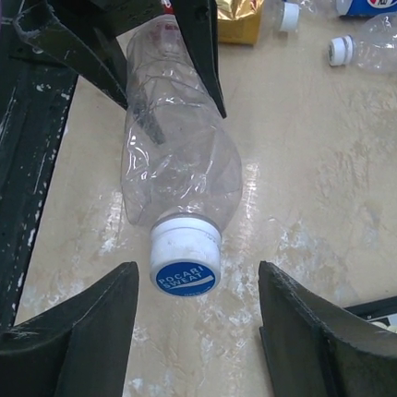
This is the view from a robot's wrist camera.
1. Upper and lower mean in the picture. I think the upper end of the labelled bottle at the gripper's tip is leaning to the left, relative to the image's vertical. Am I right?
yep
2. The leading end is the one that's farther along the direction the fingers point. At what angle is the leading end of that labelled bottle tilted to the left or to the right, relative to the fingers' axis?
left by 8 deg
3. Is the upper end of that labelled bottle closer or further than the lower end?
further
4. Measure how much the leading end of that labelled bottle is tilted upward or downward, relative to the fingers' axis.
up by 9 deg
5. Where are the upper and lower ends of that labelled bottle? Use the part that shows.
<156, 16> and <196, 295>
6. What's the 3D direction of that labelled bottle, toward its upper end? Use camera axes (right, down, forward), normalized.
(-0.14, -0.80, 0.58)
